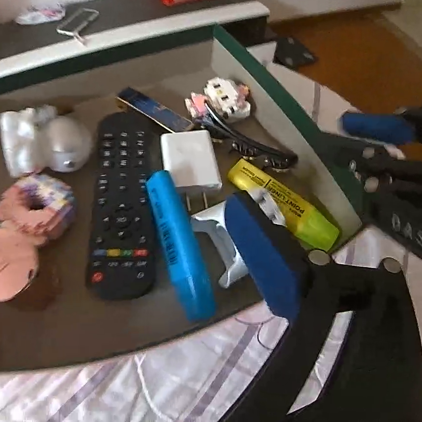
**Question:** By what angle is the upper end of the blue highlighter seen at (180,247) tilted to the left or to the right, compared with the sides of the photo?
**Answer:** 16° left

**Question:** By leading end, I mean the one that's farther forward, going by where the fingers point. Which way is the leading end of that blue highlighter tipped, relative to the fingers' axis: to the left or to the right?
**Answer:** left

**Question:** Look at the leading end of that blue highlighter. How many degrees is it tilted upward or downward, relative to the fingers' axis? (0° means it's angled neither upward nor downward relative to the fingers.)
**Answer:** 33° up

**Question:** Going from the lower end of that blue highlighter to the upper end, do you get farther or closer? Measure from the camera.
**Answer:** farther

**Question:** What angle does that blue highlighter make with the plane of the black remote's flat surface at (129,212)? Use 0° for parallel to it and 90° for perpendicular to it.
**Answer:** 1°

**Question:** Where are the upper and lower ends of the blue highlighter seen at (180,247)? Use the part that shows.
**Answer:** (157,171) and (200,322)

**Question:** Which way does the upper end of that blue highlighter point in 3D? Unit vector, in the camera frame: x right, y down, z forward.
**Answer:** x=-0.34, y=-0.90, z=0.27

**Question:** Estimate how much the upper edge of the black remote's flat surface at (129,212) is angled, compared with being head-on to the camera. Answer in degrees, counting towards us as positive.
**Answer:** -21

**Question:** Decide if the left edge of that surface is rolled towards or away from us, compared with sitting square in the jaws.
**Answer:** away

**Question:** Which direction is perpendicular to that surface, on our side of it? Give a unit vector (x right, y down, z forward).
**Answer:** x=0.14, y=-0.36, z=-0.92

